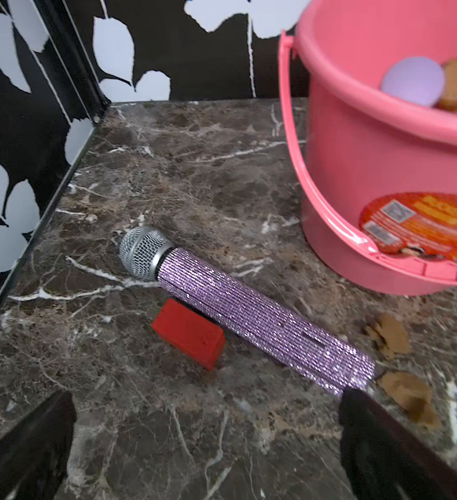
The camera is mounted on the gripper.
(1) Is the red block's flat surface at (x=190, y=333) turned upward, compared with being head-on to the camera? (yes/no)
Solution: Yes
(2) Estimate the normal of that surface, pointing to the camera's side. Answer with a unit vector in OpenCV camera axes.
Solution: (-0.04, -0.53, -0.85)
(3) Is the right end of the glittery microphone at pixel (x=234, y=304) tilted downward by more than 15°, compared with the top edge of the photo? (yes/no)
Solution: Yes
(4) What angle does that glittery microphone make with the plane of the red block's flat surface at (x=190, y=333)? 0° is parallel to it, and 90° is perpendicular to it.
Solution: 2°
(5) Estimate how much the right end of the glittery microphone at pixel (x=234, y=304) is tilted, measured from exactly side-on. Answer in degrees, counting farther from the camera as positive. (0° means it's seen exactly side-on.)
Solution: -12
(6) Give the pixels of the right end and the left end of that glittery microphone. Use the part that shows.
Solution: (x=368, y=386) and (x=124, y=236)
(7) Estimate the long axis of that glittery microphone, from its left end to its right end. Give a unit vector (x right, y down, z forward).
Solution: (0.86, 0.43, -0.27)
